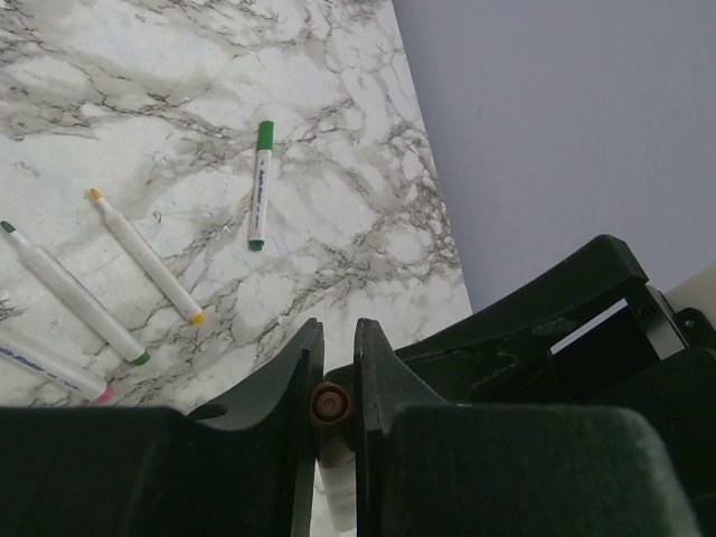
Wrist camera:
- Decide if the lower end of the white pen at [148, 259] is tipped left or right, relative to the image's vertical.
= Right.
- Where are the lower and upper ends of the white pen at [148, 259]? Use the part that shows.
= [200, 322] and [90, 190]
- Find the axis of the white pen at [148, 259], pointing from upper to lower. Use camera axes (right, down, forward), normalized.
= (0.48, 0.79, 0.38)
